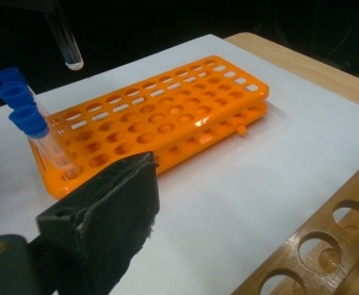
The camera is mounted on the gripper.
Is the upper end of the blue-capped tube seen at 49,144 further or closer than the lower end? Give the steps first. Ends: upper 18,108; lower 76,177
Axis, lower to upper (right, down, forward): [-0.13, -0.62, -0.78]
Result: Closer.
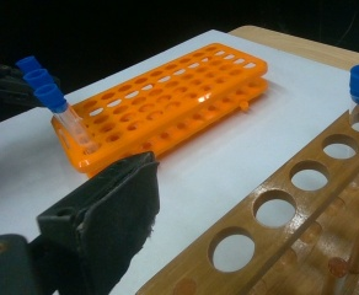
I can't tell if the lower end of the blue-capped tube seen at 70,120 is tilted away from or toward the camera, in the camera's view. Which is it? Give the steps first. Ends: lower 94,151; upper 42,86
Axis, upper to lower (right, down, forward): [0.23, 0.64, 0.73]
Result: Away from the camera.
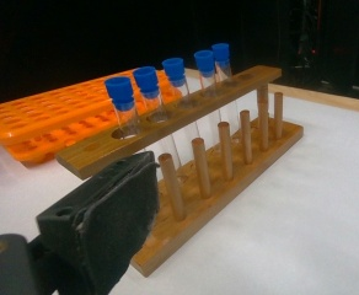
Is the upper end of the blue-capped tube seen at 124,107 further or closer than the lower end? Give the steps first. Ends: upper 116,76; lower 132,136
Axis, lower to upper (right, down, forward): [-0.10, -0.78, -0.61]
Result: Closer.
